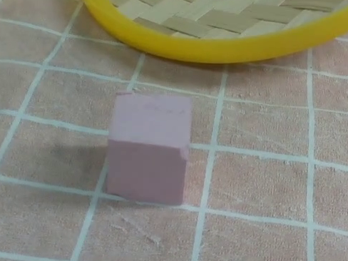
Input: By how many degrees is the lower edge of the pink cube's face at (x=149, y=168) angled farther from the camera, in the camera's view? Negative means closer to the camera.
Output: 45
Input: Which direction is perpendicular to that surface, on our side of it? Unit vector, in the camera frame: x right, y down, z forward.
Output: [-0.11, 0.66, -0.74]
